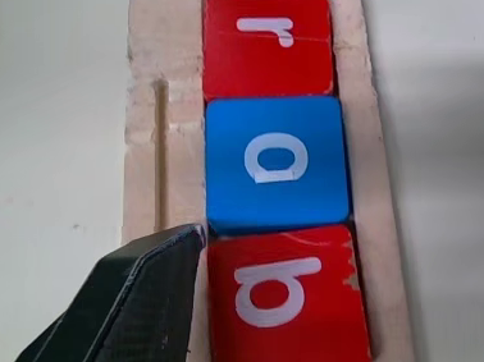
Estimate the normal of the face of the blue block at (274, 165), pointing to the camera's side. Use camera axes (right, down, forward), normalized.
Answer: (-0.12, -0.36, -0.92)
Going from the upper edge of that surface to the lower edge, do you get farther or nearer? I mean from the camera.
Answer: nearer
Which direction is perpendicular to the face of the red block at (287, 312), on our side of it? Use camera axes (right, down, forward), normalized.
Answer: (-0.14, -0.40, -0.91)
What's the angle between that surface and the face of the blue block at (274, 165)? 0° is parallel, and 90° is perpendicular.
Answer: 2 degrees
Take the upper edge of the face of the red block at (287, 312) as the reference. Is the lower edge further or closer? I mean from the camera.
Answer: closer
